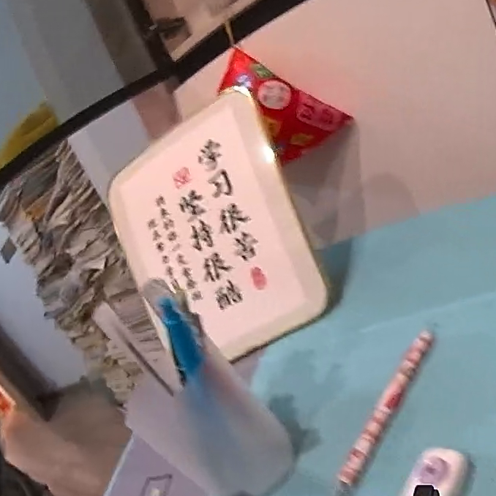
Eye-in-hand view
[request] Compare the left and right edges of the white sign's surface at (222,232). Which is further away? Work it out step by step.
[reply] Normal (right, down, forward): [-0.42, 0.03, -0.91]
Result: The left edge.
